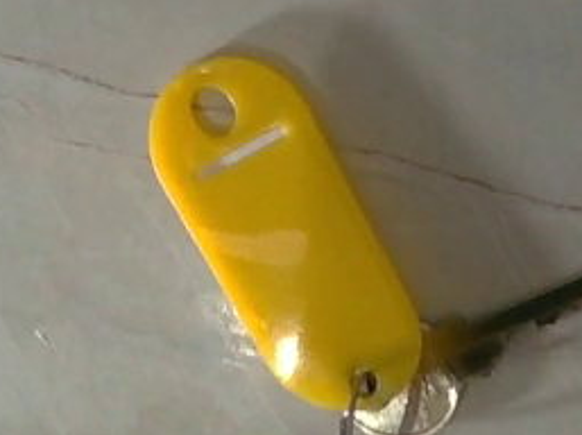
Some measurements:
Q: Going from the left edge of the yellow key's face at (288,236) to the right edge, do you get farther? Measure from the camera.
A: nope
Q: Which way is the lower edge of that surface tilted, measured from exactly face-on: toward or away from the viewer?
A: away
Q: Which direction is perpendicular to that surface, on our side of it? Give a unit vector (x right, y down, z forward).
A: [-0.22, 0.25, -0.94]
